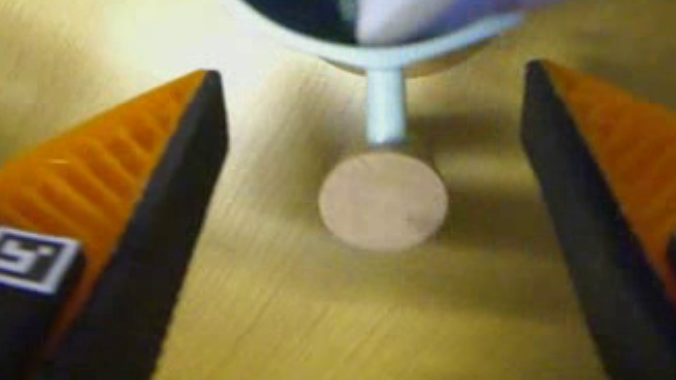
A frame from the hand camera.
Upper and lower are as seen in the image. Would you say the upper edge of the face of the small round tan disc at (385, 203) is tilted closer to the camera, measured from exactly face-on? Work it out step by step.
Normal (right, down, forward): x=-0.12, y=0.24, z=-0.96
Result: Yes.

